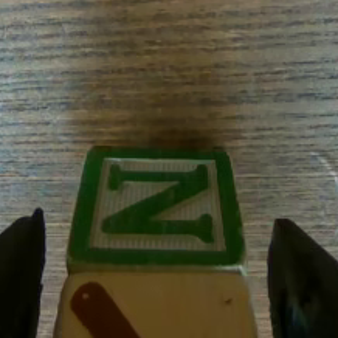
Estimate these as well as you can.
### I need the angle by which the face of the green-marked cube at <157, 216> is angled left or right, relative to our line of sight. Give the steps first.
Normal (right, down, forward): x=0.05, y=-0.73, z=-0.68
Result: right by 3 degrees

